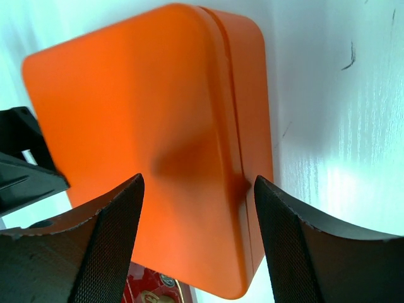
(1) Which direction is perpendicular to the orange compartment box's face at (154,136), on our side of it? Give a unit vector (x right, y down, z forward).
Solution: x=-0.50, y=0.38, z=-0.78
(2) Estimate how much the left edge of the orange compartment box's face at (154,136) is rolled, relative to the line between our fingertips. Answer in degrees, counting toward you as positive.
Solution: -30
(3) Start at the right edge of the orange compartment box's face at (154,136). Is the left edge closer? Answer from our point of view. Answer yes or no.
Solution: no
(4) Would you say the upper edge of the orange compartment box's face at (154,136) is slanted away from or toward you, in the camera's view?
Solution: toward me
